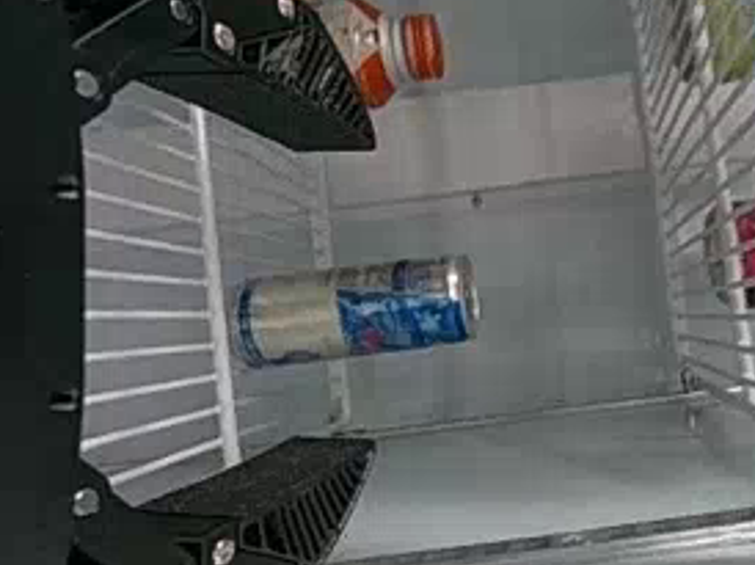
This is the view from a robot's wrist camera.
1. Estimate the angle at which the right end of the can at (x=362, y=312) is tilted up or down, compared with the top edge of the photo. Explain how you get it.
Ends: right (x=478, y=297); left (x=230, y=329)
Result: Up by 7°.
